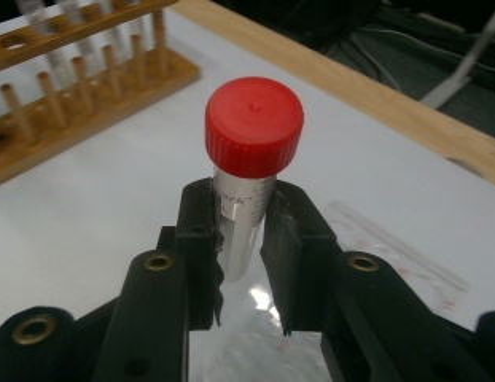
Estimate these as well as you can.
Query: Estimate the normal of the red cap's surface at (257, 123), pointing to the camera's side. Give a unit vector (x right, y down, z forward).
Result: (0.12, -0.46, -0.88)
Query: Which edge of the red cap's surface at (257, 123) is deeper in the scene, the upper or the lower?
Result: upper
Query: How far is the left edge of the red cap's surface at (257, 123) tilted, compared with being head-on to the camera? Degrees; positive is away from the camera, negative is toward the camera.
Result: -10
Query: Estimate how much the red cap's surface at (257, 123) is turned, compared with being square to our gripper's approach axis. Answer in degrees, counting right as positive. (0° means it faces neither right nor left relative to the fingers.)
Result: 1
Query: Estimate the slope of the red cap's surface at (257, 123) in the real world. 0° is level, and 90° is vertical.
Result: 11 degrees
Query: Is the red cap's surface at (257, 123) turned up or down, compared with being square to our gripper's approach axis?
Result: up
